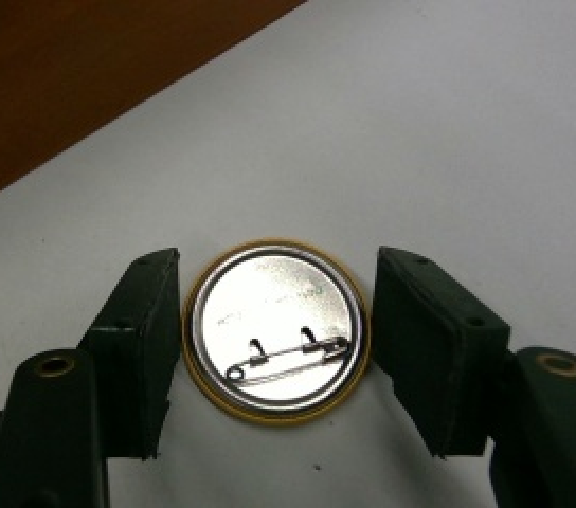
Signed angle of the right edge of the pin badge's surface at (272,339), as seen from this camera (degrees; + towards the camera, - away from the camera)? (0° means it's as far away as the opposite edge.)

-4

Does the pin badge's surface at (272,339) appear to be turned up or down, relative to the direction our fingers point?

up

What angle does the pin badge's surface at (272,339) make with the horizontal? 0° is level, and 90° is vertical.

1°

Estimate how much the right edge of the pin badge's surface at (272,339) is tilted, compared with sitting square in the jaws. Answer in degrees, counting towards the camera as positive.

0

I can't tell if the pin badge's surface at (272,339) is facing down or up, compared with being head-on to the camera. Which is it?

up

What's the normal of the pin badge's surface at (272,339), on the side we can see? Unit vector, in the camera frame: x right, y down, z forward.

(0.10, -0.41, -0.91)

